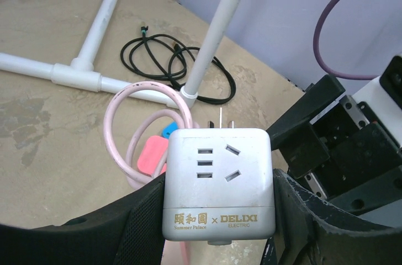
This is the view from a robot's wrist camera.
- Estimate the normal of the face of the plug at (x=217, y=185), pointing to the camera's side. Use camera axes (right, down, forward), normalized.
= (-0.09, -0.39, -0.92)
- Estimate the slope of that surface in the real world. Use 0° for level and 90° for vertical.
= 26 deg.
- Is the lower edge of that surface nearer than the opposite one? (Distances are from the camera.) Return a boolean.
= True
